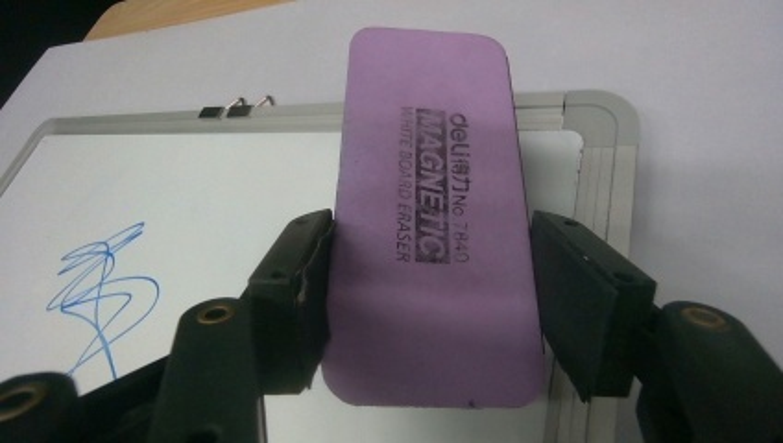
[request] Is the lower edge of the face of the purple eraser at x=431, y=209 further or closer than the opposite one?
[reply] Closer
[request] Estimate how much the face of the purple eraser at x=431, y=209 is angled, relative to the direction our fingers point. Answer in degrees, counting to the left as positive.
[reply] -1
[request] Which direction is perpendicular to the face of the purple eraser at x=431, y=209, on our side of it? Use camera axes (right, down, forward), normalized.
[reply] [0.02, -0.35, -0.94]
